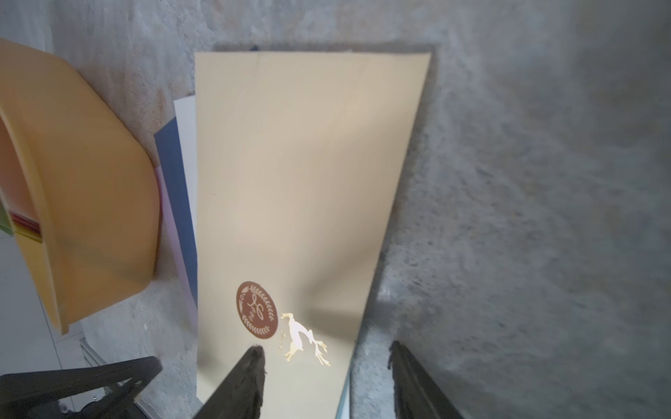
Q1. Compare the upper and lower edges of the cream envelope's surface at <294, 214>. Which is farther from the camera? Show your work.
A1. Normal (right, down, forward): (-0.48, 0.18, -0.86)
Result: the lower edge

